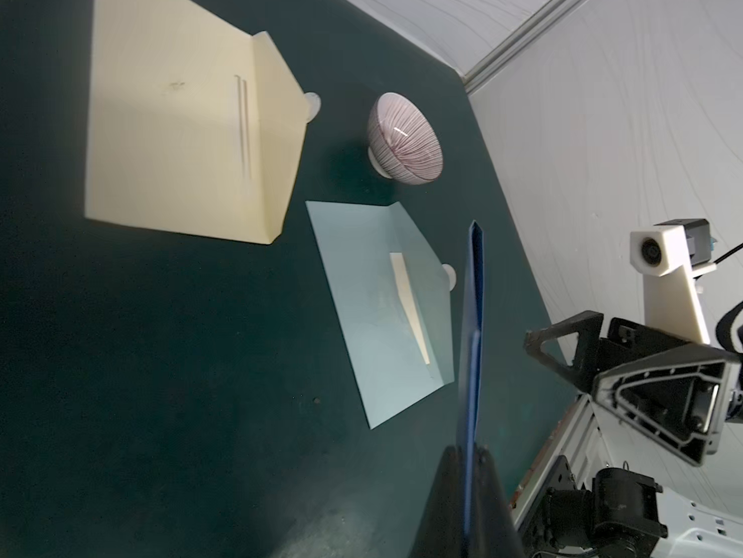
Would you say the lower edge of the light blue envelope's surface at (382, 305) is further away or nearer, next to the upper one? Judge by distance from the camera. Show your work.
Normal (right, down, forward): x=0.50, y=-0.28, z=-0.82
Result: nearer

